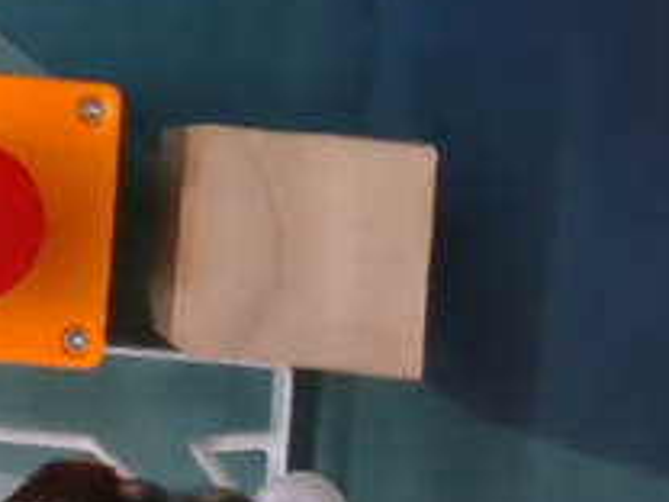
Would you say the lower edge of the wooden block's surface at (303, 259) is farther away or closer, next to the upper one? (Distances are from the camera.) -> farther away
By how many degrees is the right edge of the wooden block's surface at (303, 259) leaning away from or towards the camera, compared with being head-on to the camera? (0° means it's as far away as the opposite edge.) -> 8° away
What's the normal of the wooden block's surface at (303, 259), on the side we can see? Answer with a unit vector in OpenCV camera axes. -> [0.15, 0.14, -0.98]
